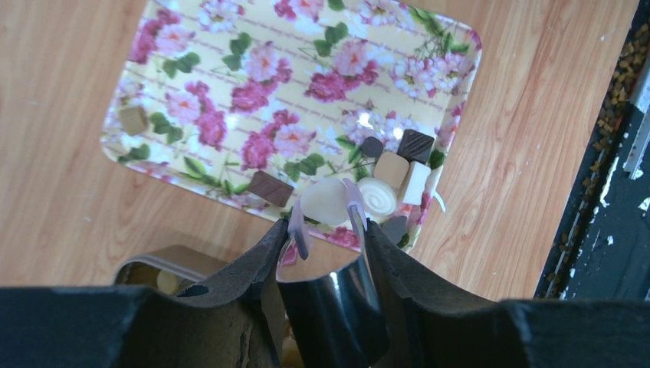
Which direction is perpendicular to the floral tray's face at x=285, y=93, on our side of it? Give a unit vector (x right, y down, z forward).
[-0.07, -0.03, -1.00]

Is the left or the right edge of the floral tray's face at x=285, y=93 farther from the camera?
The left edge.

